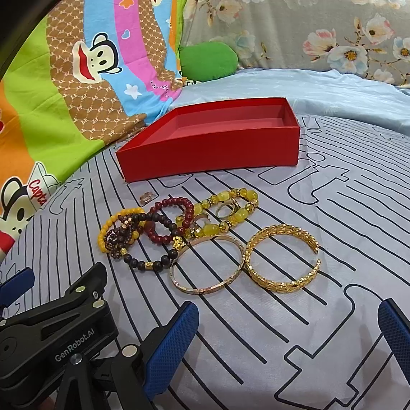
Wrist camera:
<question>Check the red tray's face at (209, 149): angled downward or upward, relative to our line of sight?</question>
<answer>downward</answer>
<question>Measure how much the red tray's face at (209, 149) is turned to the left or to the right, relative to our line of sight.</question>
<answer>12 degrees to the left</answer>
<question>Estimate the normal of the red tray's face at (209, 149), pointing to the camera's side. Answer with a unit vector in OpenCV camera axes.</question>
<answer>(-0.18, 0.63, -0.76)</answer>
